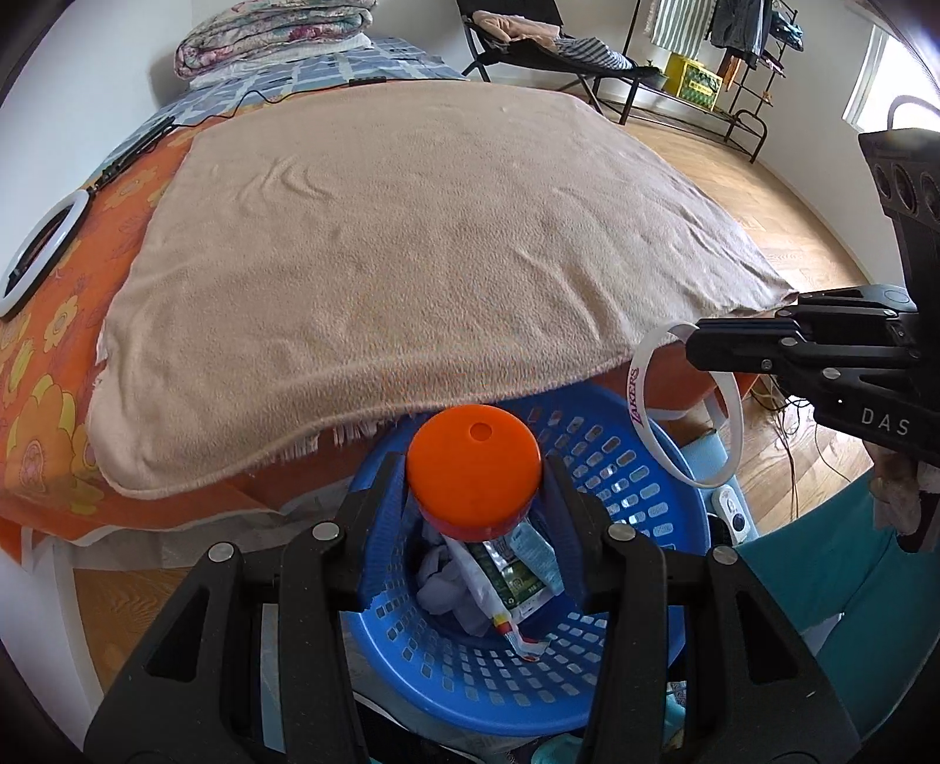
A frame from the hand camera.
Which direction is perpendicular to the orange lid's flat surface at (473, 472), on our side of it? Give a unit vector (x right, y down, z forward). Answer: (-0.02, -0.52, -0.85)
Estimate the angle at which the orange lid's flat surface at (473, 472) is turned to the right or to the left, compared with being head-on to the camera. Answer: left by 1 deg
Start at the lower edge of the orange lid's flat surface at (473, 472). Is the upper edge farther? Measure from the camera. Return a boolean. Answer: true
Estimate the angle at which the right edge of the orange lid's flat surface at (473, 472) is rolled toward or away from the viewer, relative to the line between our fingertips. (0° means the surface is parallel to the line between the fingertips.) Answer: toward by 2 deg
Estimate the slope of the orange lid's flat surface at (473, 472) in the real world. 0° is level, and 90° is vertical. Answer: 9 deg
